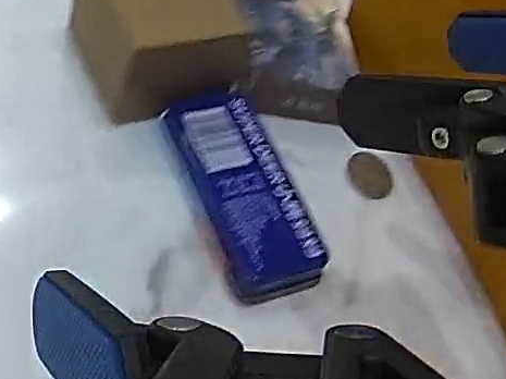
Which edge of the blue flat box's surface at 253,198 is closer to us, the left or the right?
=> Left
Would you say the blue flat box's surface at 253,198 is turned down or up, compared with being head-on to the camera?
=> Up
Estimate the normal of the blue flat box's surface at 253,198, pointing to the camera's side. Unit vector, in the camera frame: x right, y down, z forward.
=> (0.34, -0.55, -0.76)
